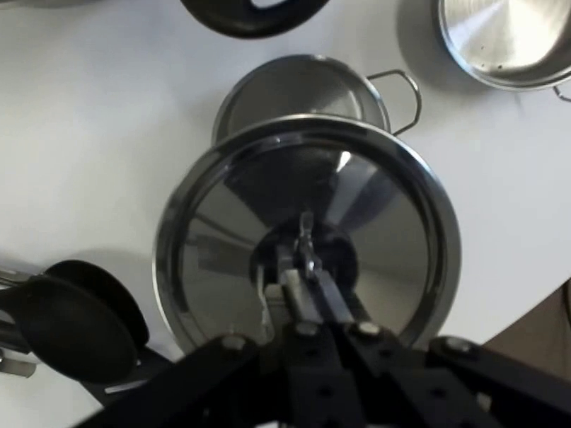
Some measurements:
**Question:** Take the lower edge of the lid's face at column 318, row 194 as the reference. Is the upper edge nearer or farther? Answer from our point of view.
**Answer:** nearer

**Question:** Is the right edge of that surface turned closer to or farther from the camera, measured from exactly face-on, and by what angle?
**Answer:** 7 degrees farther

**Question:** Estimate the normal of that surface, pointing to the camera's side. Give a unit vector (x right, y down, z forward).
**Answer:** [0.07, 0.19, -0.98]

